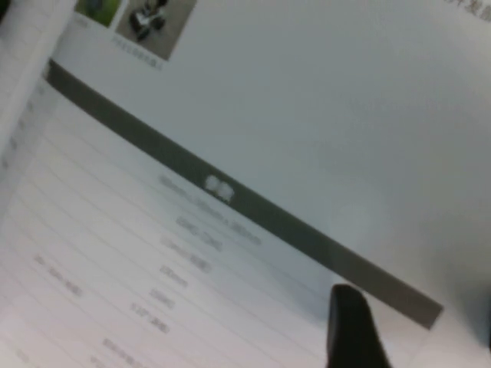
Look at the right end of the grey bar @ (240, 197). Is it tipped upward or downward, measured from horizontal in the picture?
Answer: Down
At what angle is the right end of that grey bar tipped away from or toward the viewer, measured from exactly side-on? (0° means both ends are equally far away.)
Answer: 18 degrees toward
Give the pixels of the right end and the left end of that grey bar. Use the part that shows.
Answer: (436, 320) and (44, 74)
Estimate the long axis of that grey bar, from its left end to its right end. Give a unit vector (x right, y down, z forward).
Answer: (0.82, 0.51, -0.26)
